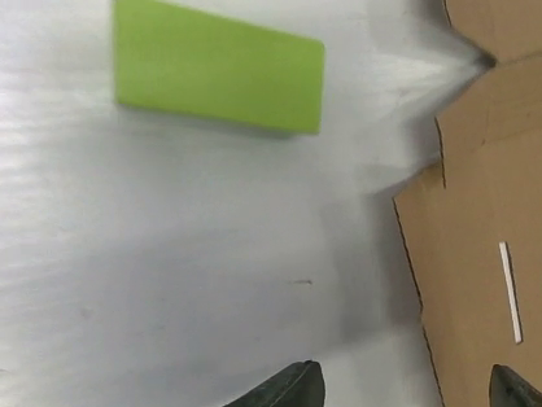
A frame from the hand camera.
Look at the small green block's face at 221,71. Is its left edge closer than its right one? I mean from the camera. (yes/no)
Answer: Yes
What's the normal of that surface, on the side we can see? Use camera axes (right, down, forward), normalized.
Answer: x=0.23, y=0.09, z=-0.97
